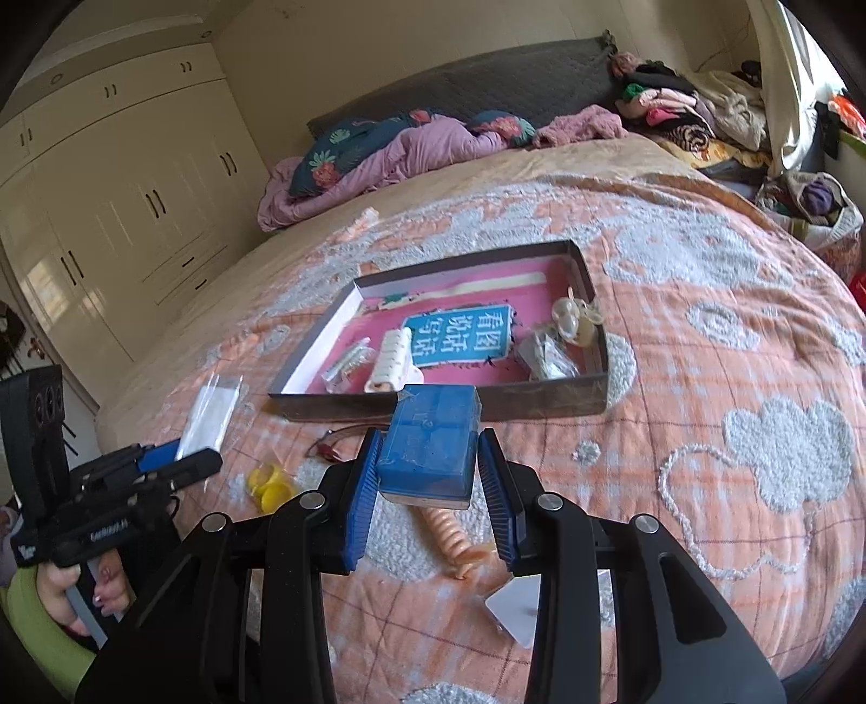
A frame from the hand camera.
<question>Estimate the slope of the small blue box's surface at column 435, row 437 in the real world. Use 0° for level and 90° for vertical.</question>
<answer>17 degrees.</answer>
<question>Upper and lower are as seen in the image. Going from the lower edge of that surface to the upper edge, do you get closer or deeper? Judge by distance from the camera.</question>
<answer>Deeper.</answer>
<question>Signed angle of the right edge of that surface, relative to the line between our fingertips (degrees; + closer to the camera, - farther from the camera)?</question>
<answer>3</answer>
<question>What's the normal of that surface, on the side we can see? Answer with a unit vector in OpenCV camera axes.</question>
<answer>(-0.04, -0.73, -0.68)</answer>
